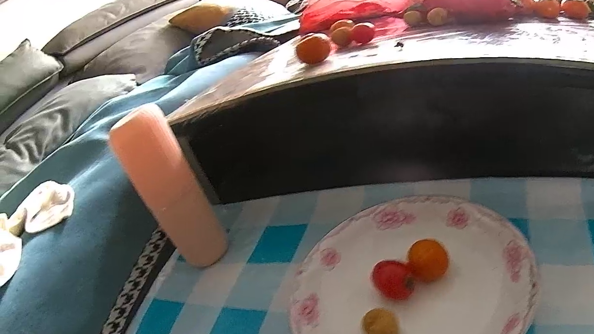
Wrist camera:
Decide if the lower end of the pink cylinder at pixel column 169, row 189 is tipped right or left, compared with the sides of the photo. Right
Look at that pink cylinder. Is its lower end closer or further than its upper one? Further
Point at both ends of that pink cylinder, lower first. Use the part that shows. column 215, row 262 and column 128, row 114
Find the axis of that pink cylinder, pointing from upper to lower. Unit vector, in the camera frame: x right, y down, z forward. (0.32, 0.84, 0.45)
